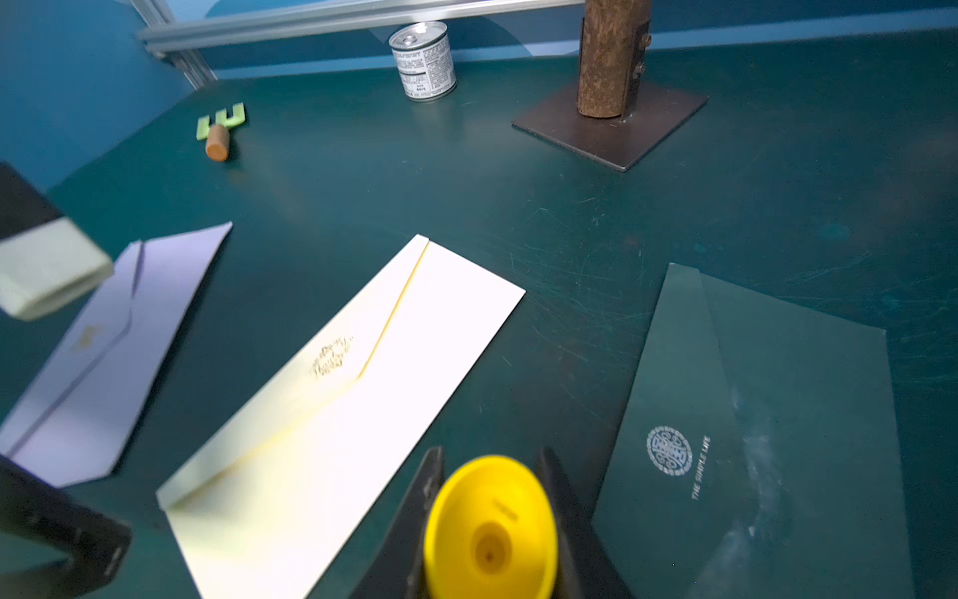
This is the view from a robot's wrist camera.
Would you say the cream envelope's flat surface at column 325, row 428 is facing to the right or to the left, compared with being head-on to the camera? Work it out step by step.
Normal (right, down, forward): x=-0.16, y=-0.60, z=-0.79
Result: to the left
